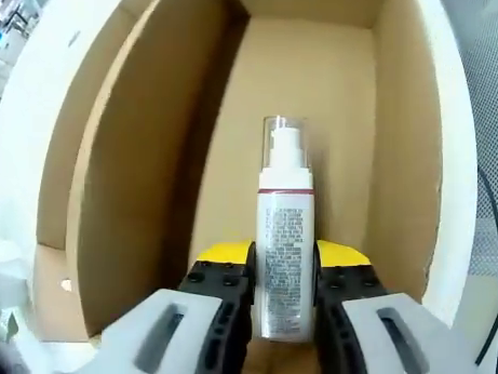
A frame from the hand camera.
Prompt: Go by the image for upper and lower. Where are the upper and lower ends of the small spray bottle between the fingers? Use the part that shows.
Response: (285, 116) and (282, 341)

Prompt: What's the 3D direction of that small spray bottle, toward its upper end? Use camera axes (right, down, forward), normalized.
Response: [0.07, -0.97, 0.23]

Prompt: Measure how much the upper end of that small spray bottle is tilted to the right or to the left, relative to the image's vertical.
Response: Right by 1°.

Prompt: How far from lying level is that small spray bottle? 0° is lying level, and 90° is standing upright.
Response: 9°.

